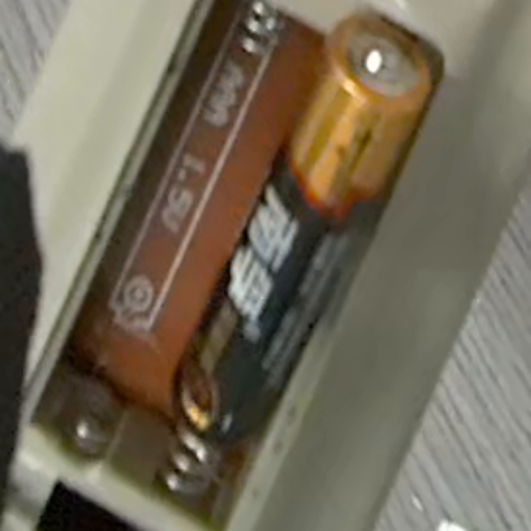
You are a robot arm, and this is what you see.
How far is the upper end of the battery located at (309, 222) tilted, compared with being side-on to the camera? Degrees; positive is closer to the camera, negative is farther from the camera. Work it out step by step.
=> Ends: upper (402, 29); lower (203, 442)
Axis, lower to upper (right, down, forward): (0.40, -0.71, -0.57)
Result: 34
